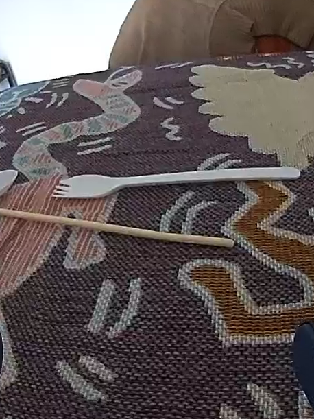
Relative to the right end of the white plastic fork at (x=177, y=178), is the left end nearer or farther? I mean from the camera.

Farther.

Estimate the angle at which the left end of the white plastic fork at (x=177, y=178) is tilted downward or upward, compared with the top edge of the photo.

Down by 4°.

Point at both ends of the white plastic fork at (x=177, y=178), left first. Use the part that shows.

(x=53, y=188) and (x=300, y=170)

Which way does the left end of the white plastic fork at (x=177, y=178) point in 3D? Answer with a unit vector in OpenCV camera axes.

[-0.97, 0.06, 0.22]

